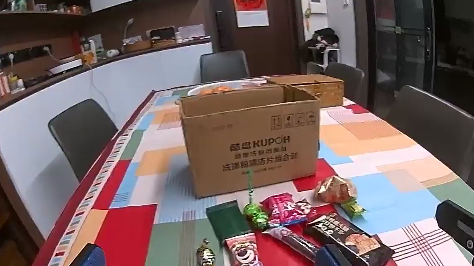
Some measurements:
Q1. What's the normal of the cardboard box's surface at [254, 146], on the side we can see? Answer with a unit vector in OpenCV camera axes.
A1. [0.22, 0.38, -0.90]

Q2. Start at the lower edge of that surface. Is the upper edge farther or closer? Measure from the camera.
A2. Closer

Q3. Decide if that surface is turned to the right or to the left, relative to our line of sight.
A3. Right

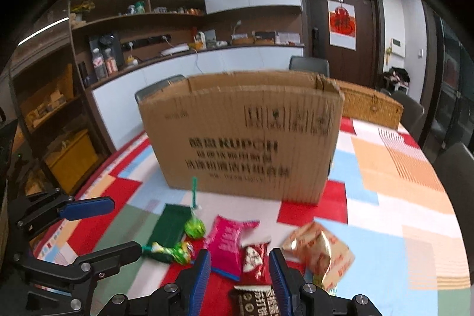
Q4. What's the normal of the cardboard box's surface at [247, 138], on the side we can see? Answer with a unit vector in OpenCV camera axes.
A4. [-0.26, 0.59, -0.77]

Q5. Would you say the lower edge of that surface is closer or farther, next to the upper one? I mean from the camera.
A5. Farther

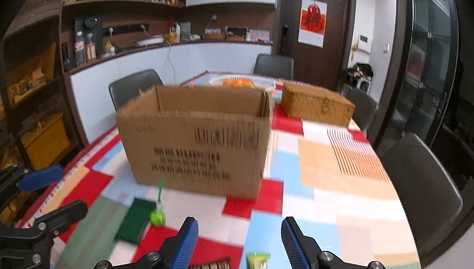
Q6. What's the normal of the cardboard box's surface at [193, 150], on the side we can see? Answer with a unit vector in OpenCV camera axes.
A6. [-0.13, 0.51, -0.85]

